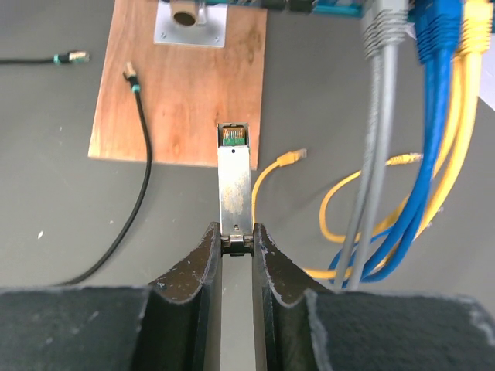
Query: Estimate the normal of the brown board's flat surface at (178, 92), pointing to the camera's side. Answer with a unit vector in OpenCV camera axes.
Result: x=0.05, y=-0.19, z=-0.98
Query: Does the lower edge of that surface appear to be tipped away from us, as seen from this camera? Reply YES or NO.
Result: NO
